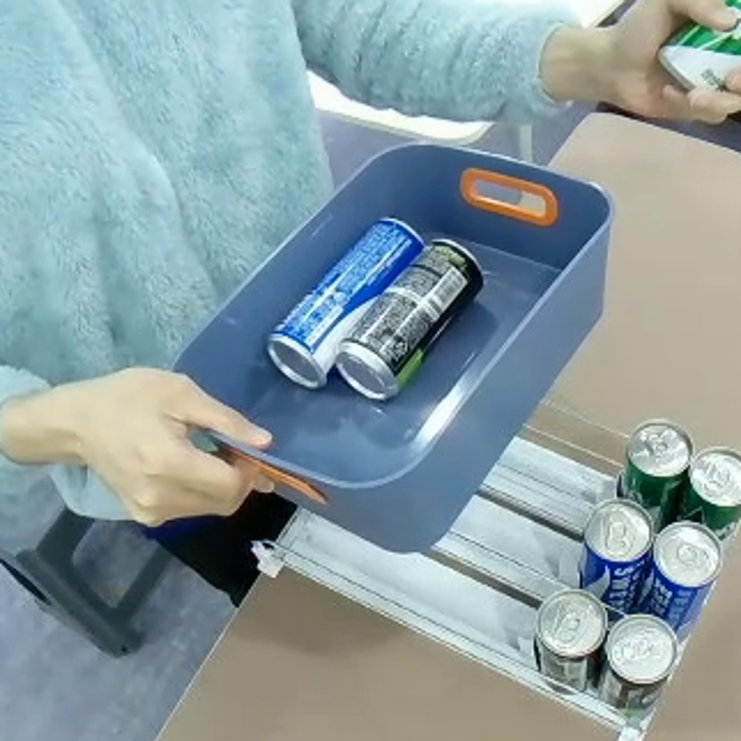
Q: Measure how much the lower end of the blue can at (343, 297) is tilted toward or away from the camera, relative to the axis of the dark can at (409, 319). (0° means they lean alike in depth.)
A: 1 degree toward
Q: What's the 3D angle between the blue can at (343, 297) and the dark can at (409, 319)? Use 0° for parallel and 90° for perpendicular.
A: 2 degrees
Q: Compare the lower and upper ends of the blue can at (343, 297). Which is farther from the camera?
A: upper
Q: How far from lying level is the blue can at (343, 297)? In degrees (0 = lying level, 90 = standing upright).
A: 0 degrees
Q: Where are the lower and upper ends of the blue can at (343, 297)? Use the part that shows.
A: (281, 371) and (406, 224)
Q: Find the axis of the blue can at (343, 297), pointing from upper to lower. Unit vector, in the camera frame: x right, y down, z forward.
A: (-0.55, 0.72, -0.41)
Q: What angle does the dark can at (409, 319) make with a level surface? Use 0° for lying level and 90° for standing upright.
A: 0 degrees
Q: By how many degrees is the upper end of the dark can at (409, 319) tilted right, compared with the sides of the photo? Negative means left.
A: 40
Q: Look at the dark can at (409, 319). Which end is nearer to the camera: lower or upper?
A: lower
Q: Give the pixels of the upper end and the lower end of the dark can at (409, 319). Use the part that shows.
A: (467, 251) and (353, 388)
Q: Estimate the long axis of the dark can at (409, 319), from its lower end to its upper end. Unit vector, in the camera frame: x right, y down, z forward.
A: (0.58, -0.72, 0.40)
